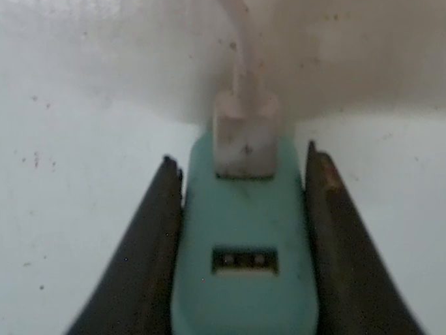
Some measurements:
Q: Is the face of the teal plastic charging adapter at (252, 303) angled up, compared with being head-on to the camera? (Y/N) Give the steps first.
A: Normal (right, down, forward): (0.03, -0.64, -0.77)
Result: Y
